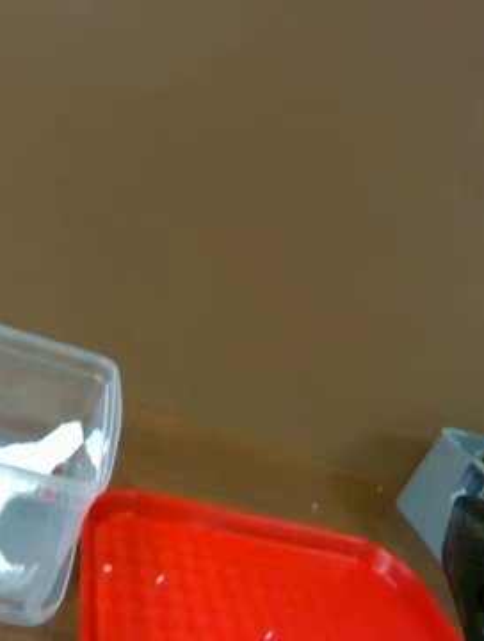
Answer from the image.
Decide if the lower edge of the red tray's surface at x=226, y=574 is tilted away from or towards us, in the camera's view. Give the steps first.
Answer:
Normal (right, down, forward): x=0.37, y=-0.90, z=-0.25
Result: towards us
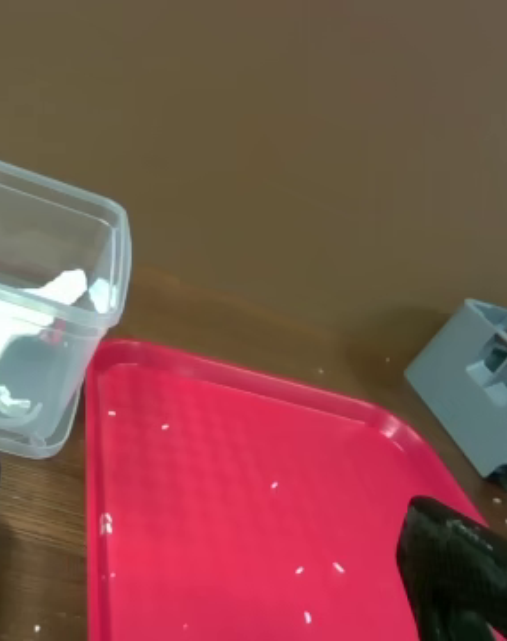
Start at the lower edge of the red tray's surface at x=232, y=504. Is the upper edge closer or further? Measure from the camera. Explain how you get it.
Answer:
Normal (right, down, forward): x=0.43, y=-0.81, z=-0.39
Result: further
